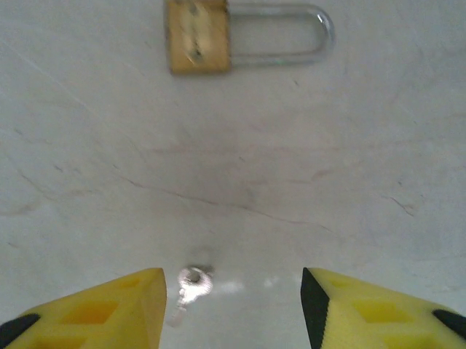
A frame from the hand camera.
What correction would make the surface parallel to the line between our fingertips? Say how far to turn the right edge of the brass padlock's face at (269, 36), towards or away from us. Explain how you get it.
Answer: Normal (right, down, forward): (0.08, 0.11, -0.99)
Line between the fingertips: (1.00, -0.01, 0.00)
Result: turn it 5° towards us
